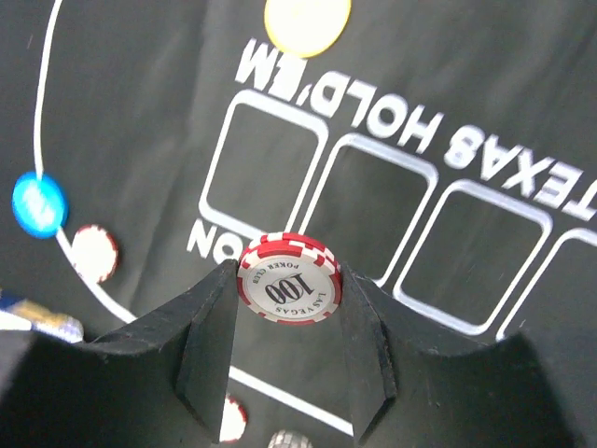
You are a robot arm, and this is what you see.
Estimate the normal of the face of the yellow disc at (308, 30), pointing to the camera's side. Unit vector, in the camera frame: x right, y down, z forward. x=-0.19, y=0.27, z=-0.94
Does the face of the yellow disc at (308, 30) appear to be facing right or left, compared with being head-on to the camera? Left.
